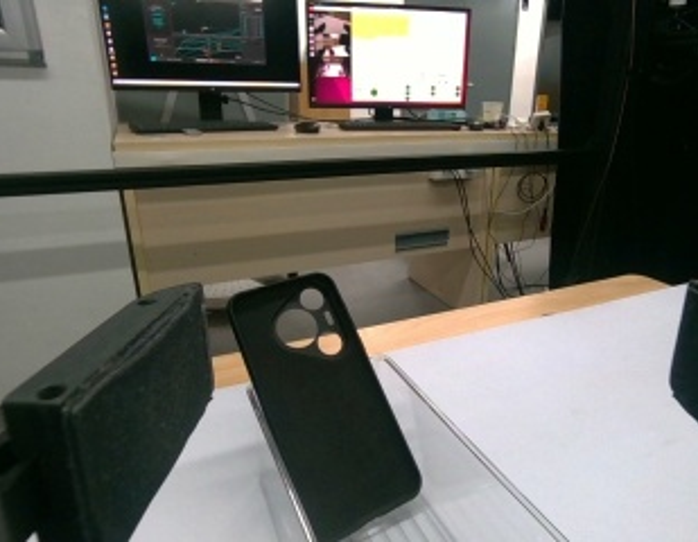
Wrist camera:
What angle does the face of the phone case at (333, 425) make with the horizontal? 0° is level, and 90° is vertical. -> 44°
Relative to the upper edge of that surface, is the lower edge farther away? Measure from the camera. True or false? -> false
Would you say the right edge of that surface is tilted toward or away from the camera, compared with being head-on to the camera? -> away
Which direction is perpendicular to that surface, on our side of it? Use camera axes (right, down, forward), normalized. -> [0.26, -0.46, -0.85]
